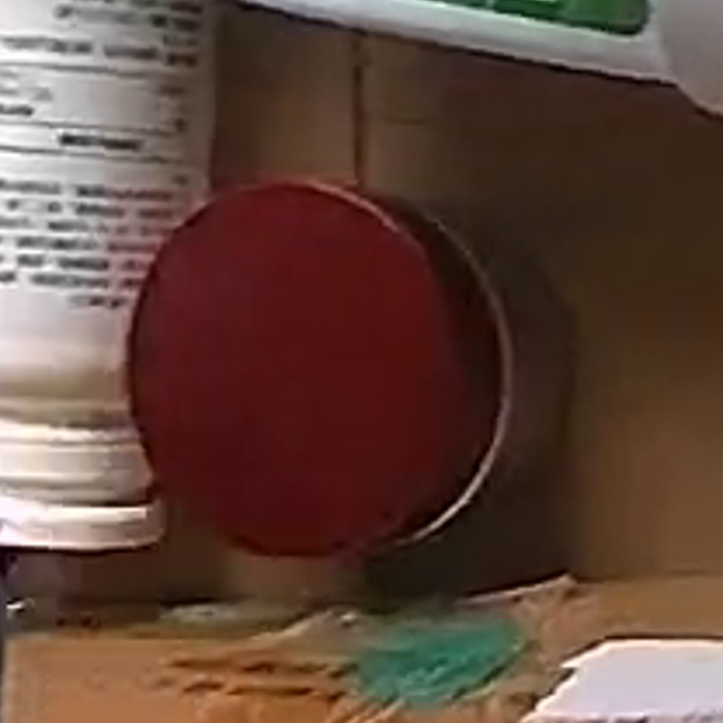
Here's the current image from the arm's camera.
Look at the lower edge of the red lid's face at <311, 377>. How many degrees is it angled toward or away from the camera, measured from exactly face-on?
5° away from the camera
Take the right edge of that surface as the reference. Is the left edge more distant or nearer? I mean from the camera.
more distant
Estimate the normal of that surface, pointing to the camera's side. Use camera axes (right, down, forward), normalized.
x=-0.44, y=0.07, z=-0.90
